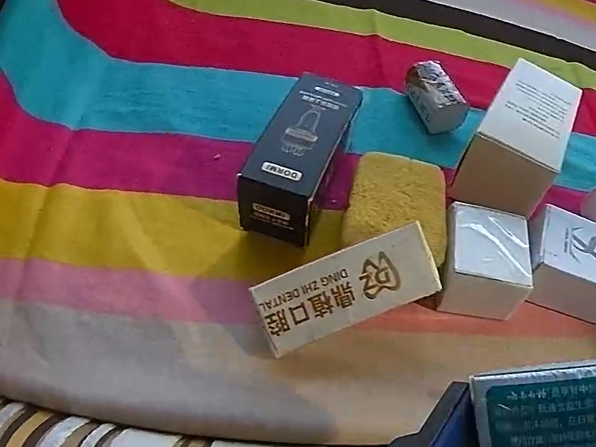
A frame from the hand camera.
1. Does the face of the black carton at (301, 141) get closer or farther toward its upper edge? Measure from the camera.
Farther
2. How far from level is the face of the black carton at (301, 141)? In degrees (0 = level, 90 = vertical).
1 deg
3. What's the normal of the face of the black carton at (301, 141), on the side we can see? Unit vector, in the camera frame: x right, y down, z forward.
x=0.04, y=-0.60, z=-0.80
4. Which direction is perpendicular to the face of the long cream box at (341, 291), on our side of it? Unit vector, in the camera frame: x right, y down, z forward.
x=-0.15, y=0.02, z=-0.99
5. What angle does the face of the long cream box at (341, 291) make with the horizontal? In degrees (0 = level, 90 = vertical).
39 deg
